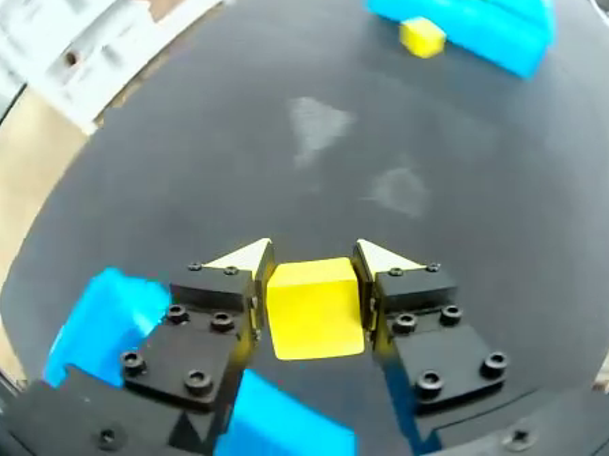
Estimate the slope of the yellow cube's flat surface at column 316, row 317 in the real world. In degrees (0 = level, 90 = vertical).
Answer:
21 deg
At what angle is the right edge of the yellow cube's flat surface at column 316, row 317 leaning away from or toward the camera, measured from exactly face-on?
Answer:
toward by 2 deg
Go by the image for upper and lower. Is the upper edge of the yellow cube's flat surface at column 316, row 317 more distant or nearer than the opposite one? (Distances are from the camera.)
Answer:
nearer
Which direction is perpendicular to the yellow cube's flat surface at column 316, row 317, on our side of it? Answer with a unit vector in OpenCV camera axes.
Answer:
(-0.07, 0.18, -0.98)
